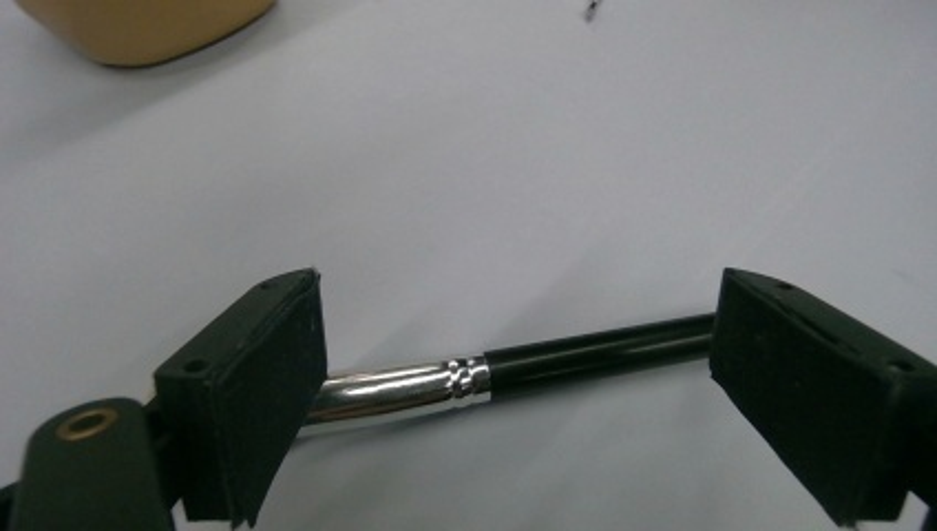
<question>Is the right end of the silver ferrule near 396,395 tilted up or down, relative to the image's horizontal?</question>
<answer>up</answer>
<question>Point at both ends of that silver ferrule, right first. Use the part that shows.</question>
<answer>490,380 and 297,411</answer>
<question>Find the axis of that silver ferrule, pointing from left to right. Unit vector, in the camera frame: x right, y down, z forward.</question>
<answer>(0.98, -0.12, 0.15)</answer>
